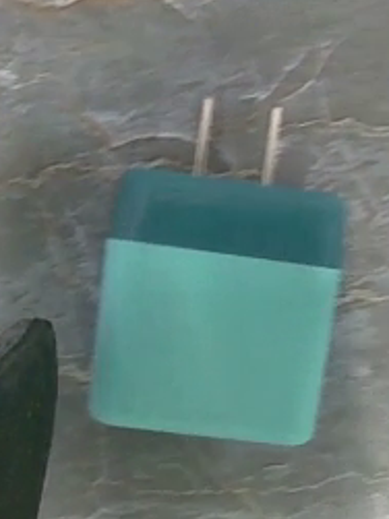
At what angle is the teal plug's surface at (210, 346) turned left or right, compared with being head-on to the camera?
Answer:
0 degrees.
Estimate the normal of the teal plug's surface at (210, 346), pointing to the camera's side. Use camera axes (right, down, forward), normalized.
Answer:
[-0.01, 0.05, -1.00]
